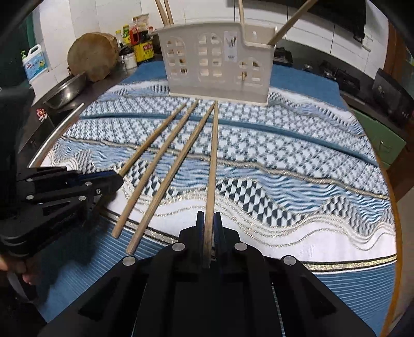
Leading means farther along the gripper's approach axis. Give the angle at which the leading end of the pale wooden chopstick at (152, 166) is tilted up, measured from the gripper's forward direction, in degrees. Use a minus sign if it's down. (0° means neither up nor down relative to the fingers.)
42

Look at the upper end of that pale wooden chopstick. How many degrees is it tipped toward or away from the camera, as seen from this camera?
away from the camera by 33°

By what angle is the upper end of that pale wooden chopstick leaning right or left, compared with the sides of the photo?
right by 32°

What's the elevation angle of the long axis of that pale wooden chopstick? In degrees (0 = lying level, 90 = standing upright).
0°

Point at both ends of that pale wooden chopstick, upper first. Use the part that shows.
(198, 100) and (114, 237)

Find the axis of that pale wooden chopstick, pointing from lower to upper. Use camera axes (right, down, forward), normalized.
[0.32, -0.77, 0.56]

